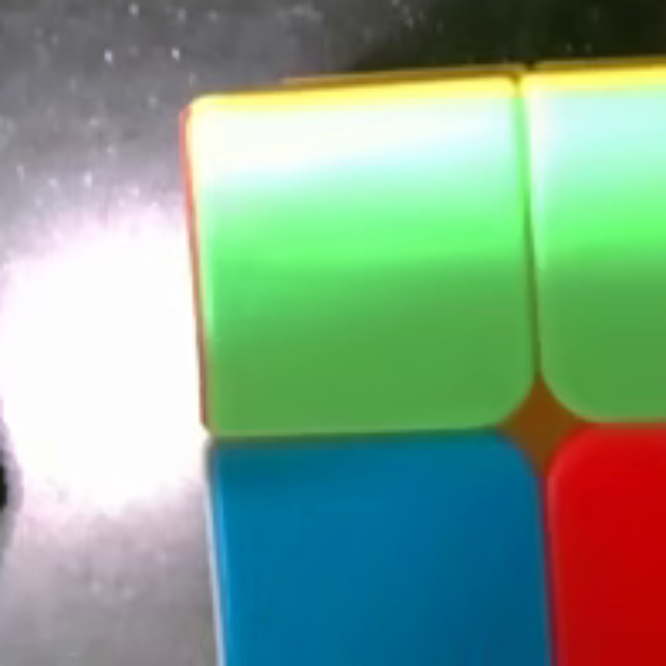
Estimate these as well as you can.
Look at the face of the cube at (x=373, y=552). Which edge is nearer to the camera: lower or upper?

Upper

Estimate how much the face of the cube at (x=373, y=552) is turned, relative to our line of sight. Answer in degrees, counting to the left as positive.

10

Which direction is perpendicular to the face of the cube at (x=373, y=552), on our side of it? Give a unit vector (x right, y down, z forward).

[-0.19, 0.23, -0.95]

